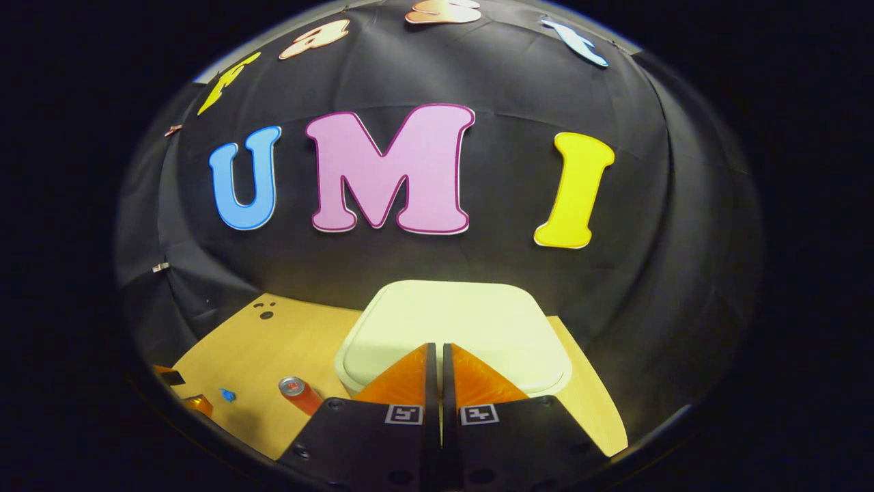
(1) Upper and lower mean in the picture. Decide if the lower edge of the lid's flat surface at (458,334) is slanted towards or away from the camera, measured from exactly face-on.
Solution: Towards.
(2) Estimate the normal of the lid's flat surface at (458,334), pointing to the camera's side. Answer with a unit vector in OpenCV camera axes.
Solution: (0.02, -0.95, -0.30)
